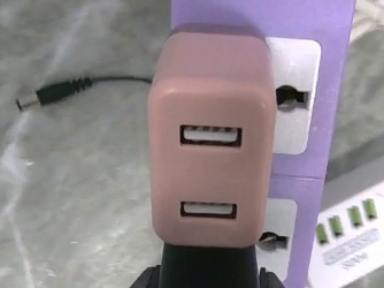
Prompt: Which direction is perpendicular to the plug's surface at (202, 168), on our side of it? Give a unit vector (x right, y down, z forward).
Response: (-0.10, 0.38, -0.92)

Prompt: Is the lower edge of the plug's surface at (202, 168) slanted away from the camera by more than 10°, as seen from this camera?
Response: yep

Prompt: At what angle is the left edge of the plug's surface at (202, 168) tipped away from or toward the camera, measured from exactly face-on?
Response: 5° away from the camera

